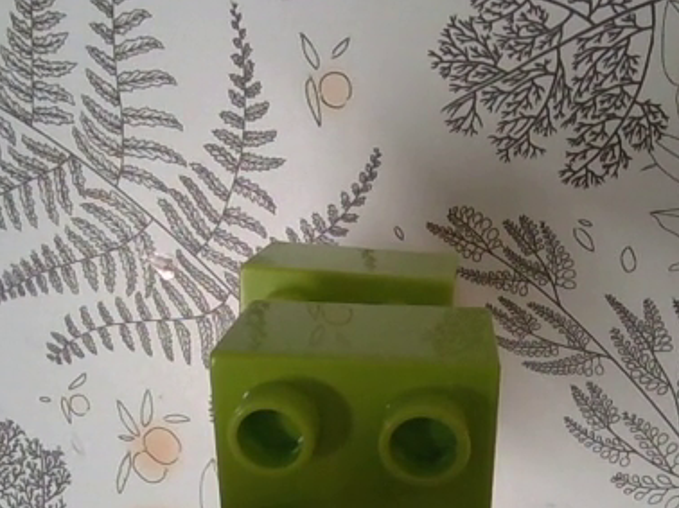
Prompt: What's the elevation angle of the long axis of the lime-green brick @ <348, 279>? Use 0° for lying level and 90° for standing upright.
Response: 5°

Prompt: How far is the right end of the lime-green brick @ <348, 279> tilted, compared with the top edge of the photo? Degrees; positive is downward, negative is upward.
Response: 2

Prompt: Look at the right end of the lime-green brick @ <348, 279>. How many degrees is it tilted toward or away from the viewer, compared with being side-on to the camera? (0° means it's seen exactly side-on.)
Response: toward by 6°

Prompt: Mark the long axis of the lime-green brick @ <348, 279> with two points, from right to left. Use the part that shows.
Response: <455, 283> and <241, 274>

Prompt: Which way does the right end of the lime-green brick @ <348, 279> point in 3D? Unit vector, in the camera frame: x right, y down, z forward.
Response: x=0.99, y=0.04, z=-0.11

